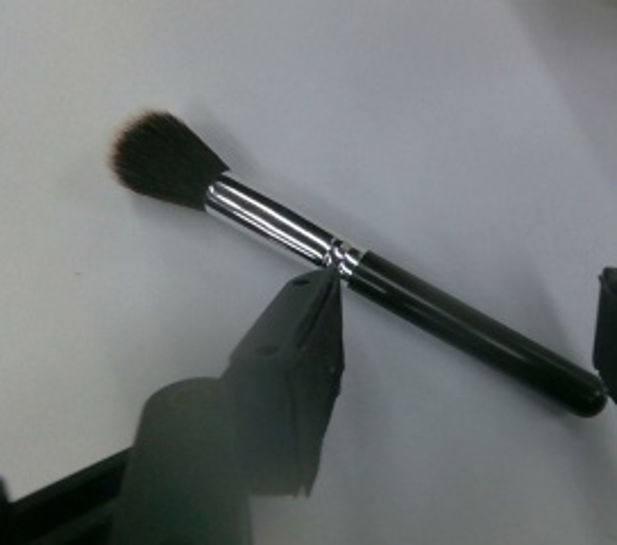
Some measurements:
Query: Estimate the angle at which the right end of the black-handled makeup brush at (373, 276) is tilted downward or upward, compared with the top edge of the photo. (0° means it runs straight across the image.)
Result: Down by 28°.
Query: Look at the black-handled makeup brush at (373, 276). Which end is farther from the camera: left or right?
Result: Left.
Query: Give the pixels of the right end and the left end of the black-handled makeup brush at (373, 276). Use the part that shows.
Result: (605, 401) and (118, 138)
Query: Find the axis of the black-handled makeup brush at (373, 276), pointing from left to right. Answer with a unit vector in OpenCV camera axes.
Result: (0.84, 0.47, -0.27)
